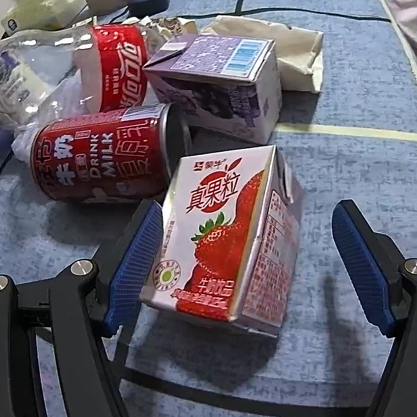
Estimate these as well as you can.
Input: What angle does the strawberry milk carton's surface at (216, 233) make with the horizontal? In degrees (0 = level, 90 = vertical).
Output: 13 degrees.
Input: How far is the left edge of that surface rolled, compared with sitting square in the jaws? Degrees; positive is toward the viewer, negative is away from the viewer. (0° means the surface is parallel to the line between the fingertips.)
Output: -20
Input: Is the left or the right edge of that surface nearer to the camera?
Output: Right.
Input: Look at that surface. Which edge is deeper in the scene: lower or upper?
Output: Upper.
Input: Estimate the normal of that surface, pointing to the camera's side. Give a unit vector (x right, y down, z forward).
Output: [-0.42, -0.45, -0.79]
